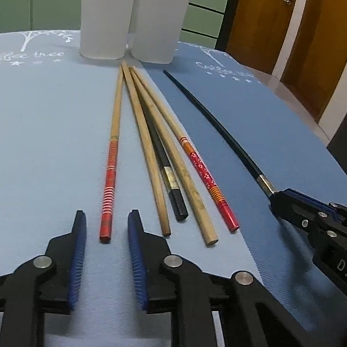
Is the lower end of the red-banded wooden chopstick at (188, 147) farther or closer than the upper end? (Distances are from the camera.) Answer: closer
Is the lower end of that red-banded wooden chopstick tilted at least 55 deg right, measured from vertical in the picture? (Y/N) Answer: N
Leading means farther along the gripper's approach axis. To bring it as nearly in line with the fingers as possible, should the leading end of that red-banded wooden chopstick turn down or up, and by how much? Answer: turn it down by 30 deg
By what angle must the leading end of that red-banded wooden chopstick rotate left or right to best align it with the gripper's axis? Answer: turn it right by 13 deg
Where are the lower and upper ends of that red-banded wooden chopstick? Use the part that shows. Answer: (235, 230) and (132, 67)
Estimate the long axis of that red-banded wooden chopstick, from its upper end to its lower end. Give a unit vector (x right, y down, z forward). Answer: x=0.38, y=0.74, z=-0.56
